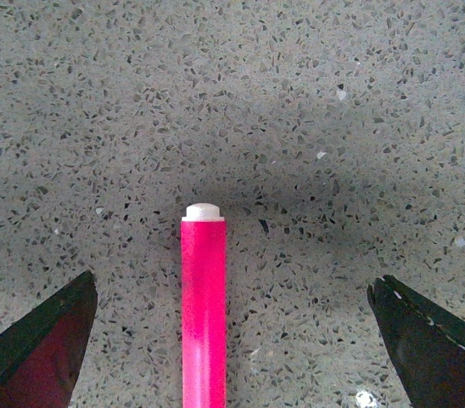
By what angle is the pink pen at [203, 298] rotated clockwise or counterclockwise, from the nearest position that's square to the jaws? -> counterclockwise by 1 deg
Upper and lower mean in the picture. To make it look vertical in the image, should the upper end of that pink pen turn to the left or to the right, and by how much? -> 0 deg
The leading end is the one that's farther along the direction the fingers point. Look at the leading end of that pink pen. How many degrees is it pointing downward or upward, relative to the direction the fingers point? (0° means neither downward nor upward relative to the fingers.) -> upward by 62 deg
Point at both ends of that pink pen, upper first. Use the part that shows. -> [204, 203] and [202, 407]
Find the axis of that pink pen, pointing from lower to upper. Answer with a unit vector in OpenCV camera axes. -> (0.01, -1.00, -0.03)
